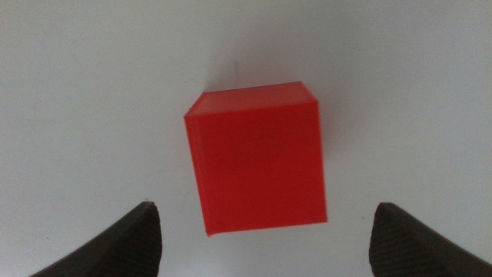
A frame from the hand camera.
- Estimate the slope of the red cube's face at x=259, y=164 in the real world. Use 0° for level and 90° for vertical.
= 1 degree
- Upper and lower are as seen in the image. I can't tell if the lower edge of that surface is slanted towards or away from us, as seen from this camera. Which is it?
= away
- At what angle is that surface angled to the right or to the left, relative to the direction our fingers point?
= 0 degrees
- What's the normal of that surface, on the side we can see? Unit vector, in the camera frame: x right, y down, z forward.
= [-0.01, 0.30, -0.95]
